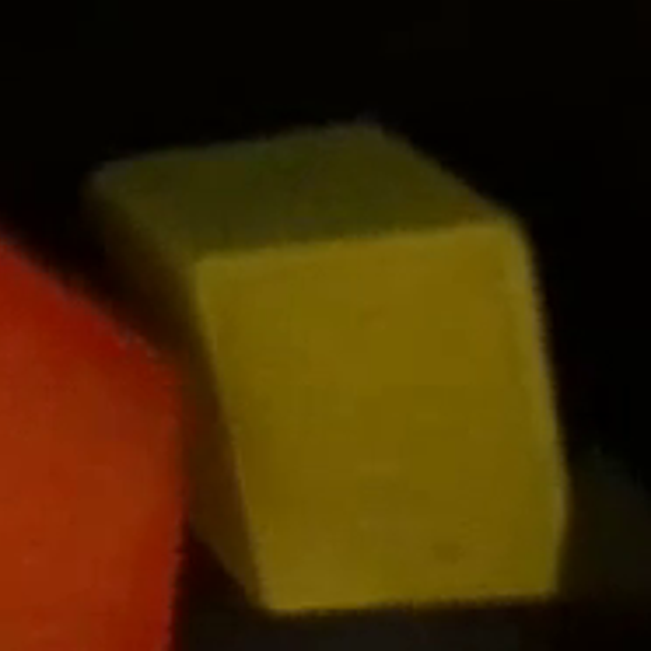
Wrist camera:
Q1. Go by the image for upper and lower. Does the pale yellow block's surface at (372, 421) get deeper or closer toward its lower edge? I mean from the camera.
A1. Deeper.

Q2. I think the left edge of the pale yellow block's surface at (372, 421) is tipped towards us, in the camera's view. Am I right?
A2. Yes.

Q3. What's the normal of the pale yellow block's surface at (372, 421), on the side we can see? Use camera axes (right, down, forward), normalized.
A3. x=0.18, y=0.37, z=-0.91

